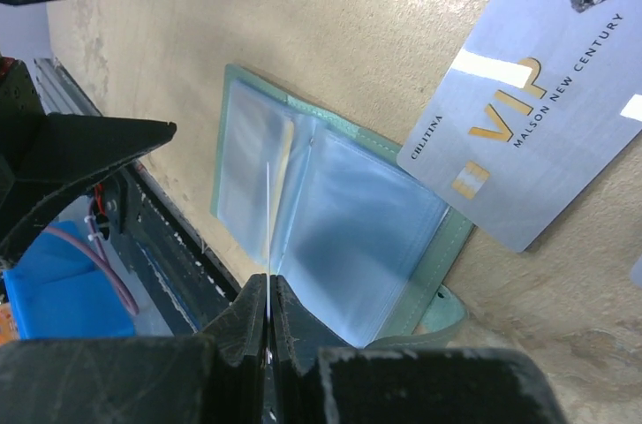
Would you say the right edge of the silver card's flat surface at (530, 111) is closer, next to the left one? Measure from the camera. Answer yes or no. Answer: Yes
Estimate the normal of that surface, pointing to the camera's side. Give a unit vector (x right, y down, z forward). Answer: (-0.68, 0.19, -0.70)
